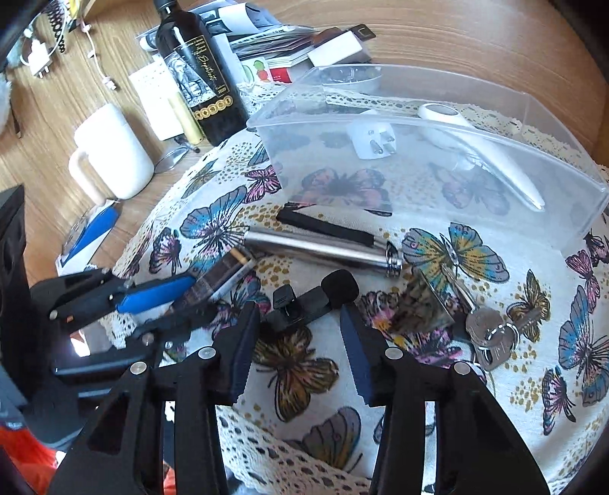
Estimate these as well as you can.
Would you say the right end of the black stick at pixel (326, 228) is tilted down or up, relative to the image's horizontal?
down
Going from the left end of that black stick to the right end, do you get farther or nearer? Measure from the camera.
nearer
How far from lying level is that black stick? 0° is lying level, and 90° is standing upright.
5 degrees
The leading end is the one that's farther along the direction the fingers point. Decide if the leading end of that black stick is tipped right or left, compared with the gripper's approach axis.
left
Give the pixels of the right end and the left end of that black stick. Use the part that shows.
(375, 242) and (276, 214)
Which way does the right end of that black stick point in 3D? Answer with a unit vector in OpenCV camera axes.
(0.81, 0.28, -0.51)
